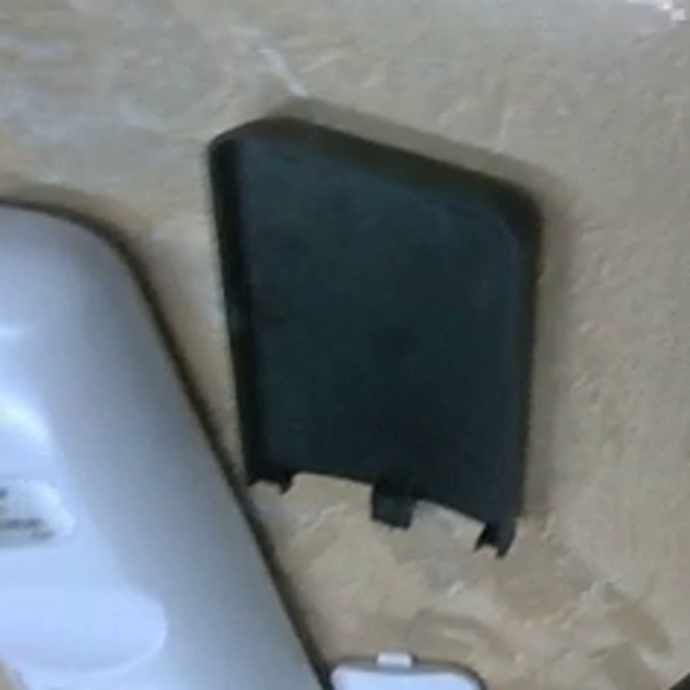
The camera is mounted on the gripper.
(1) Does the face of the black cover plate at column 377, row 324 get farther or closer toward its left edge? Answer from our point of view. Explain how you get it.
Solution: Normal (right, down, forward): [-0.50, 0.54, -0.68]
Result: Farther
